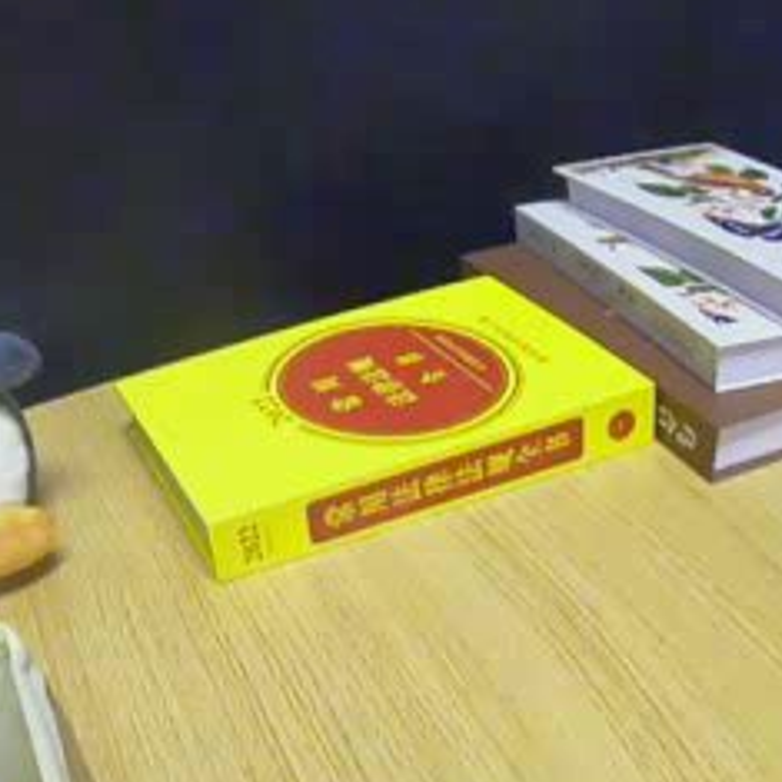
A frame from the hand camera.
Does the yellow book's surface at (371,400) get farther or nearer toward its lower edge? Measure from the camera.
nearer

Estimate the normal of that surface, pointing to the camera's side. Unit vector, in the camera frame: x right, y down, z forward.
x=-0.09, y=-0.86, z=-0.50

